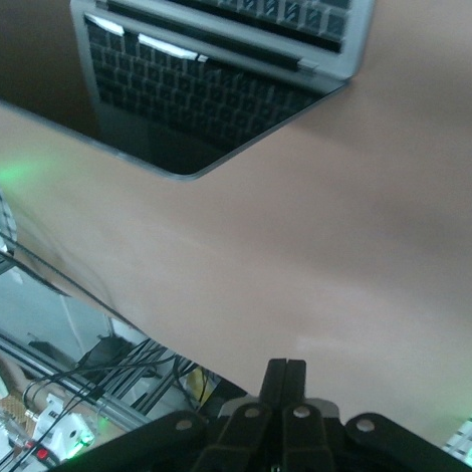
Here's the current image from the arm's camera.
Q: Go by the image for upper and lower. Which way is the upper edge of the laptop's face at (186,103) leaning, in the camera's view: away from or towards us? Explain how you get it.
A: Normal (right, down, forward): (0.03, -0.73, -0.68)
Result: Away
